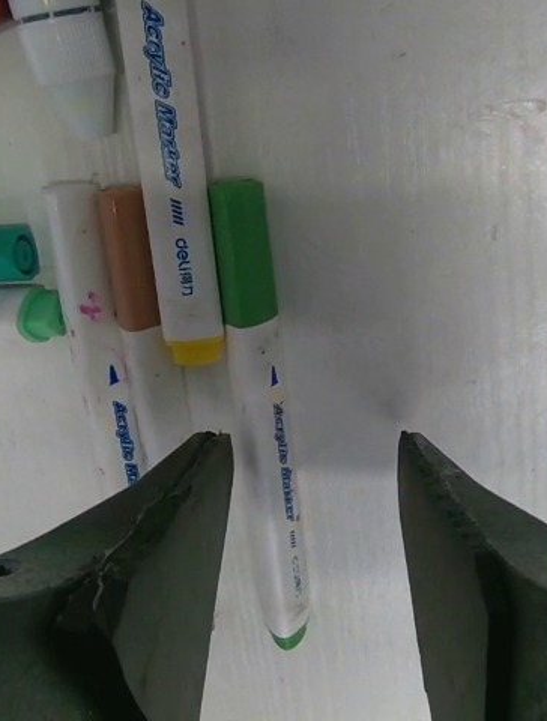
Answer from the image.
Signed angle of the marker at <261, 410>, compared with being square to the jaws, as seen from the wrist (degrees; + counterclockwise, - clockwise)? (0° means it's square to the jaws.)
5

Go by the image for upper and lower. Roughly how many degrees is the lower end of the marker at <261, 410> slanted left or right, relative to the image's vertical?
Right by 6 degrees.

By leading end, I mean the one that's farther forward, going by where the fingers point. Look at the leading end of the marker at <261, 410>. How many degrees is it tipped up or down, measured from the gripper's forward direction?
Up by 60 degrees.

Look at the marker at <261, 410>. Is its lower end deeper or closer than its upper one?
Deeper.

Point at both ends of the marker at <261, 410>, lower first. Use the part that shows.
<288, 650> and <236, 179>

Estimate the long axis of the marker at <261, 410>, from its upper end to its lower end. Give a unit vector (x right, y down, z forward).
(0.09, 0.94, 0.33)

